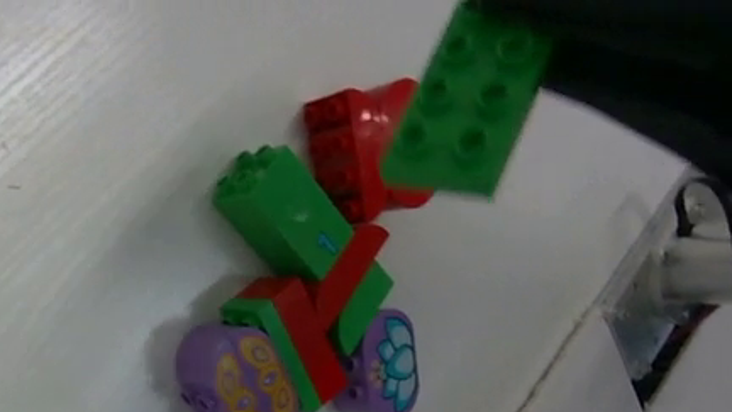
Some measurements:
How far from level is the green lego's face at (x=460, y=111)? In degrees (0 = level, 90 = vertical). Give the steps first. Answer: Normal (right, down, forward): (-0.10, -0.51, -0.85)
Up: (0.70, -0.07, -0.71)
Result: 55°.
